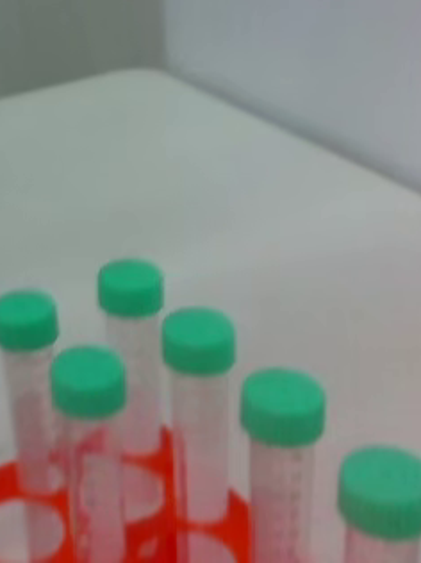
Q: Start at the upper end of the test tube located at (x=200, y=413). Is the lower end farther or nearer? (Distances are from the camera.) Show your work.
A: Ends: lower (x=205, y=524); upper (x=195, y=308)
Axis, upper to lower (right, down, forward): [0.01, 0.80, 0.60]
Result: farther
